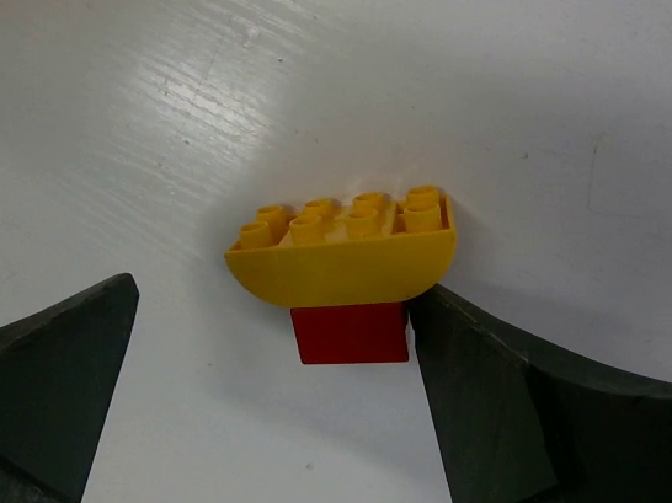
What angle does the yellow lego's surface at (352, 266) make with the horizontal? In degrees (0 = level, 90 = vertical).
4°
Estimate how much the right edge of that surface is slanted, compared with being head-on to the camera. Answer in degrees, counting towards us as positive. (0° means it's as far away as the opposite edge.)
6
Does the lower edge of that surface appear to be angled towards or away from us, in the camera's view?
away from us
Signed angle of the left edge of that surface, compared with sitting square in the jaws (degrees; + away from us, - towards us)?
11
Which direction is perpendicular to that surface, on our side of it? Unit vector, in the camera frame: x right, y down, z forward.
(-0.12, 0.46, -0.88)
